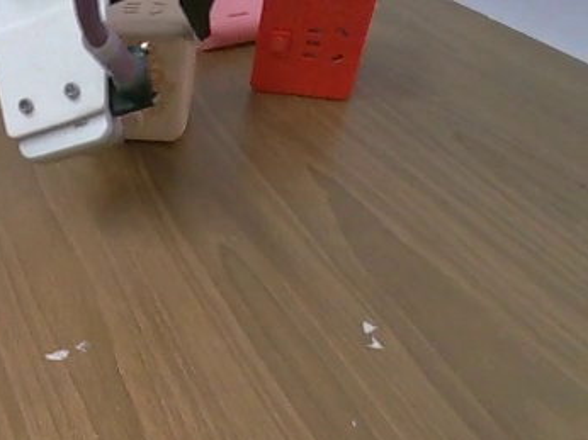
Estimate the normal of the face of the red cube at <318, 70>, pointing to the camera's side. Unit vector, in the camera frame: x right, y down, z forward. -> [-0.12, 0.51, -0.85]
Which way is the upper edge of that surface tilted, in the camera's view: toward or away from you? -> toward
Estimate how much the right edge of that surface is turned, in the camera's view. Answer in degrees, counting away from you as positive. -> -5
